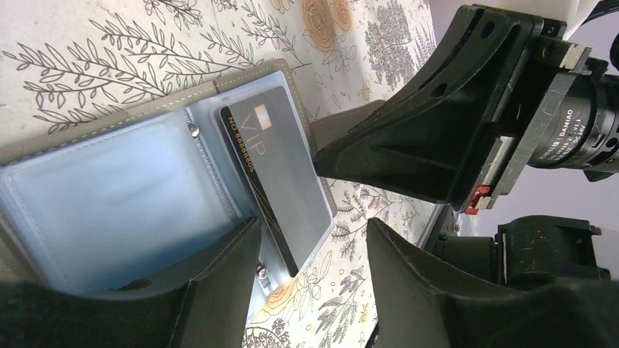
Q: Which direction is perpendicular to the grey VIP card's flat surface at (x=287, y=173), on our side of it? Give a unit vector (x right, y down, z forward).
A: x=0.85, y=-0.12, z=-0.51
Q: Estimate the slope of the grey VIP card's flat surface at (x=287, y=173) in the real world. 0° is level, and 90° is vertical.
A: 5°.
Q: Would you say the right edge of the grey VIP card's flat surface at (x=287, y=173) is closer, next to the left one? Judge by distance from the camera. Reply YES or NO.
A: NO
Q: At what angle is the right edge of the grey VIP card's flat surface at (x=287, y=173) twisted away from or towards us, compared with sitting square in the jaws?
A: 60° away.
